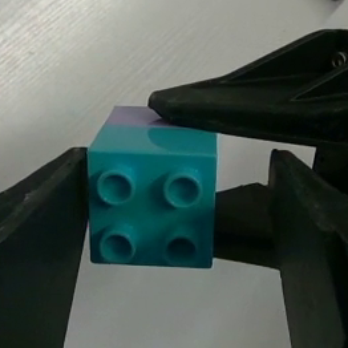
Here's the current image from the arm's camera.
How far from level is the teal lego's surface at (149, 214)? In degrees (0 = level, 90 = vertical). 31°.
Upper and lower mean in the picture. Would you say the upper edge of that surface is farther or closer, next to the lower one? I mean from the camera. Closer.
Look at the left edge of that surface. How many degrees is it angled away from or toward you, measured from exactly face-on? Away by 3°.
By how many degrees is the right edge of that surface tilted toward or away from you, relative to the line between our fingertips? Away by 2°.
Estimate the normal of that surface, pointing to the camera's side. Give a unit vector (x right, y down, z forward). [-0.01, 0.37, -0.93]
